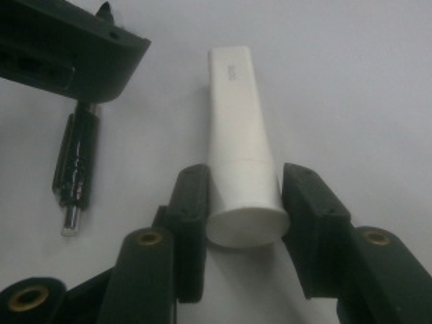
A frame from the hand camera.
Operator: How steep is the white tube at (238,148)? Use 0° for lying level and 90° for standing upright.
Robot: 4°
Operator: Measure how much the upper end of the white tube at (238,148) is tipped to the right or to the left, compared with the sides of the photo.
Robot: 6° left
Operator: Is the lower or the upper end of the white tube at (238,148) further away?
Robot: upper
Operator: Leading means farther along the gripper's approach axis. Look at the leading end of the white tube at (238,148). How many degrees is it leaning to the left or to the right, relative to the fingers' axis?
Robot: 3° left
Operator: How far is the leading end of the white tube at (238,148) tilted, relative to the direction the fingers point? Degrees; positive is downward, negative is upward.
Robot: -36
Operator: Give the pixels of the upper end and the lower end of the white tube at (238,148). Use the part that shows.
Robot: (227,46) and (249,247)
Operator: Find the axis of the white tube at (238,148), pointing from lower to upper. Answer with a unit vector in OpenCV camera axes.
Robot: x=-0.04, y=-0.79, z=0.61
